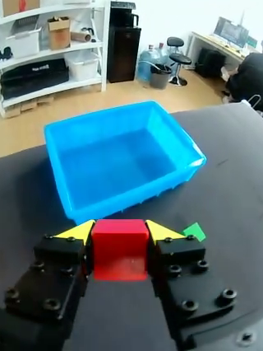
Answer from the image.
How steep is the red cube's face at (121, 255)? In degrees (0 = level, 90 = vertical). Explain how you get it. Normal (right, down, forward): [0.07, -0.03, -1.00]
Up: [0.13, -0.53, -0.84]
Result: 30°.
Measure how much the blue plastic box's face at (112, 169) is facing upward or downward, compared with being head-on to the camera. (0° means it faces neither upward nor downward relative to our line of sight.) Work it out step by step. Normal (right, down, forward): [0.15, -0.51, -0.85]
Result: 33° upward.
